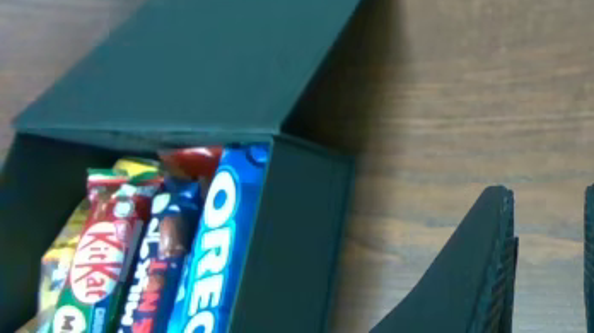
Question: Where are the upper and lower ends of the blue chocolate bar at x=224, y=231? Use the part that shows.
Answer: x=244, y=142 and x=201, y=332

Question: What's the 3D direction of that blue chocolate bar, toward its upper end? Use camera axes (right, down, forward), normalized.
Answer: [0.12, -0.97, 0.22]

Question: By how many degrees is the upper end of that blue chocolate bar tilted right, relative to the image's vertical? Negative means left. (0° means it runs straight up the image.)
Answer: 13

